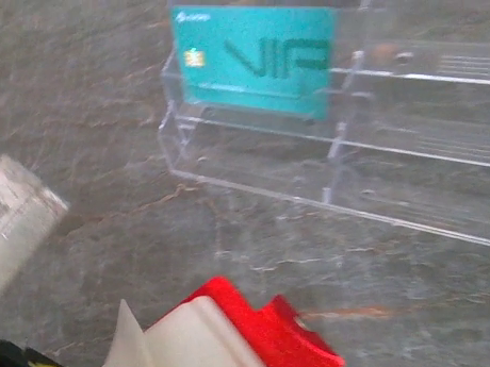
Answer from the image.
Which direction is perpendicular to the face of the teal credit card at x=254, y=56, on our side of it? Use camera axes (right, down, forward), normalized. x=-0.40, y=0.59, z=-0.70
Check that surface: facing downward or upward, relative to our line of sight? Down.
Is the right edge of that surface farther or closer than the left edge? Closer.
